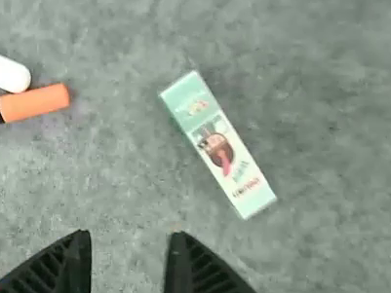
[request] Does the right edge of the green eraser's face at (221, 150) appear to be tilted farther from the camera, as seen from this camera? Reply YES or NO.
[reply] YES
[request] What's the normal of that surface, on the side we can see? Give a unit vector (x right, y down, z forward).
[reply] (0.17, 0.12, -0.98)
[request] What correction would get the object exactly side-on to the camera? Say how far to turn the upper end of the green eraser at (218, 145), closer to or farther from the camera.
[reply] turn it 13° farther from the camera
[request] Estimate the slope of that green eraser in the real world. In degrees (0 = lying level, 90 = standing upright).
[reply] 1°
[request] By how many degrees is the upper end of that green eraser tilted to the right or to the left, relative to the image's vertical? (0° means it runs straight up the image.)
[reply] 33° left
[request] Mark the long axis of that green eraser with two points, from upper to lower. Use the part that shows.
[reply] (176, 81) and (261, 210)
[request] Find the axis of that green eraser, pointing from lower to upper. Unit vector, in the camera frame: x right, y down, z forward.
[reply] (-0.54, -0.82, -0.20)
